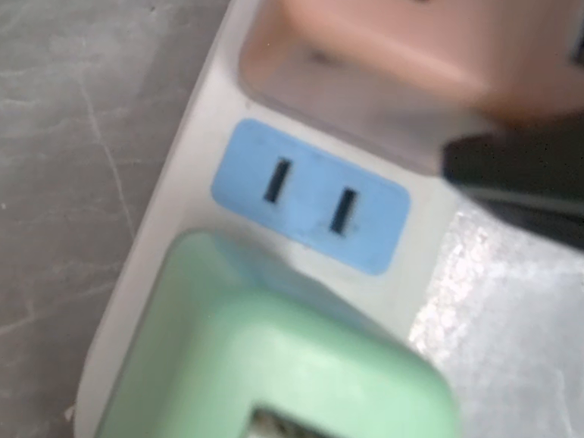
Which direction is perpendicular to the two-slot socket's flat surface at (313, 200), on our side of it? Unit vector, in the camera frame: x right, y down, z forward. (0.20, 0.12, -0.97)
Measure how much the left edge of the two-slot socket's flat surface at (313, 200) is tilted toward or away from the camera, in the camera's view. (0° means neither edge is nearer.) toward the camera by 14°
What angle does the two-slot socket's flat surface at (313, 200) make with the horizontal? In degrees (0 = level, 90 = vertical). 4°
